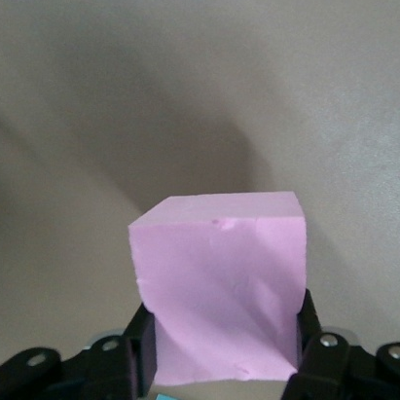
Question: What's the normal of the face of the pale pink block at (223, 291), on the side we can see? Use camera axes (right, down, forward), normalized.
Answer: x=-0.13, y=0.27, z=-0.96

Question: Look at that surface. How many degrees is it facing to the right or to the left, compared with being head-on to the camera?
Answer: To the left by 4°

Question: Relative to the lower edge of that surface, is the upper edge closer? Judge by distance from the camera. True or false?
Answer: True

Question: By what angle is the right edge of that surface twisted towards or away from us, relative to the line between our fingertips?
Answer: 0°

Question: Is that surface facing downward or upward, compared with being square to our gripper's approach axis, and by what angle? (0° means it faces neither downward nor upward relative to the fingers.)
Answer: Downward by 4°

